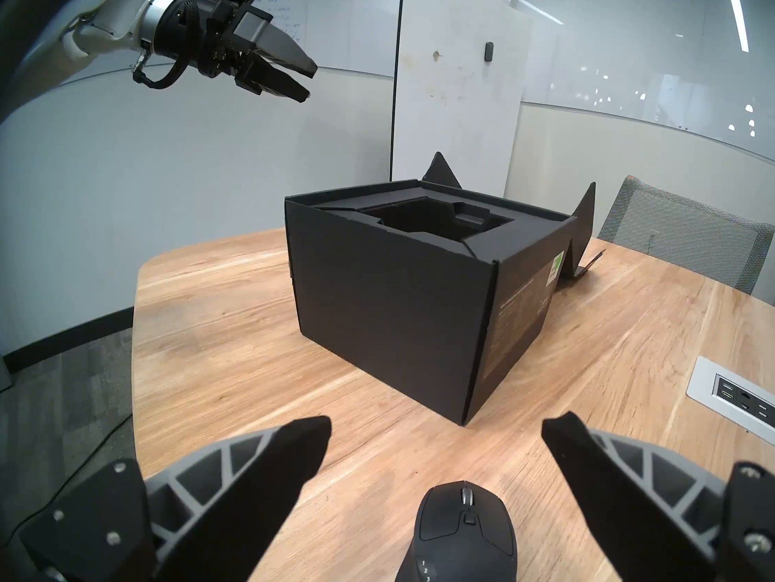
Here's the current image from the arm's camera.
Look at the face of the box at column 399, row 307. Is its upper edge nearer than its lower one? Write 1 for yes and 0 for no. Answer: 1
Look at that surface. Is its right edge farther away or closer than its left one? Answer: Closer
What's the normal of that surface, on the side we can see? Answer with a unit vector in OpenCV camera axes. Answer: [-0.65, 0.33, -0.68]
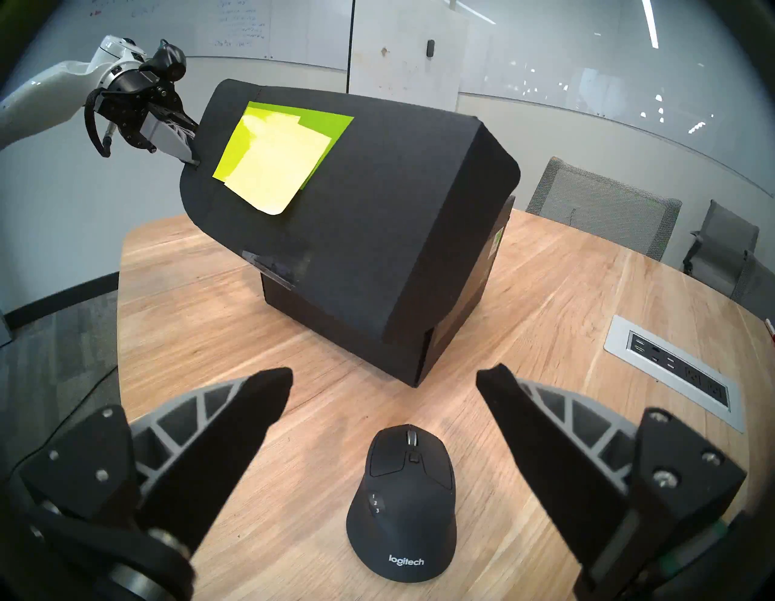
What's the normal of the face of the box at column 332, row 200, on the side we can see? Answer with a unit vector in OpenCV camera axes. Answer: [-0.43, -0.02, -0.90]
